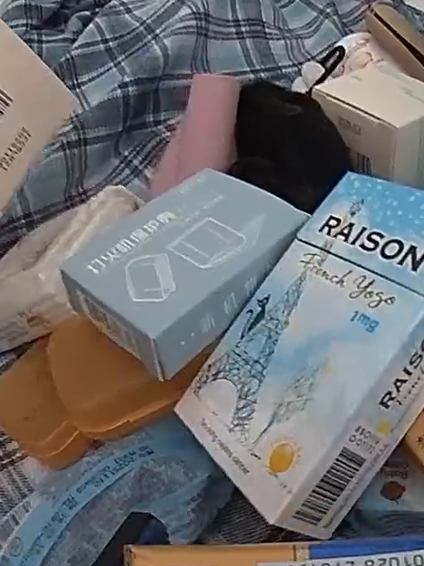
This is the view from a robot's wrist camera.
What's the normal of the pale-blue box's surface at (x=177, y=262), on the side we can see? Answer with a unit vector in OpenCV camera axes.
x=-0.14, y=-0.70, z=-0.70
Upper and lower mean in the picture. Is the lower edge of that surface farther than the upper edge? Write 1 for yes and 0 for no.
0
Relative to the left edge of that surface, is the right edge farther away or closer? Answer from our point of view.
Closer.
